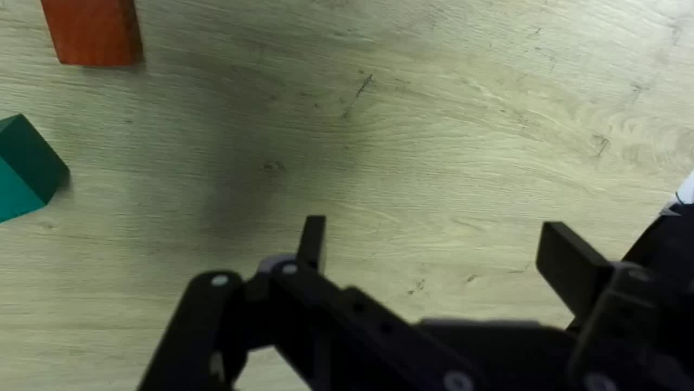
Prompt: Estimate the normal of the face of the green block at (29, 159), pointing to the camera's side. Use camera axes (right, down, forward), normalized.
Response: (0.93, -0.36, 0.03)

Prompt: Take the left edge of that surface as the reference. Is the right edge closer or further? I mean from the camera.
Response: Further

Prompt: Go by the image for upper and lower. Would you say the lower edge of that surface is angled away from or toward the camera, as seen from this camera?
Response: Toward the camera

